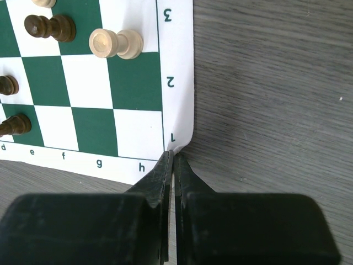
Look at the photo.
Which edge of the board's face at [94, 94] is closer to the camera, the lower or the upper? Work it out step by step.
Normal (right, down, forward): x=-0.28, y=0.34, z=-0.90
Result: upper
